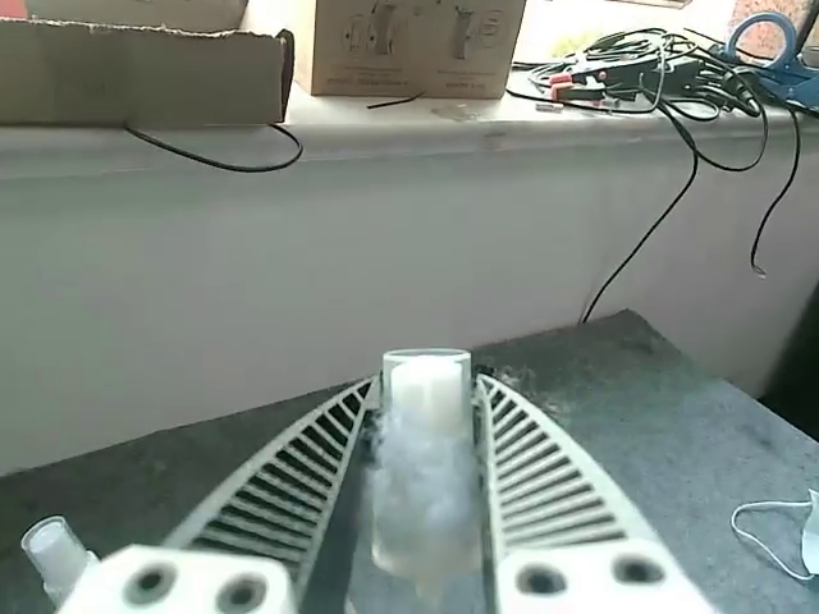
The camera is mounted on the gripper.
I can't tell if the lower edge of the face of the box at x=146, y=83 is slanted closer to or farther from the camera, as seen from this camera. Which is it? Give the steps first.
Normal (right, down, forward): x=0.29, y=0.69, z=-0.66
Result: Farther from the camera.
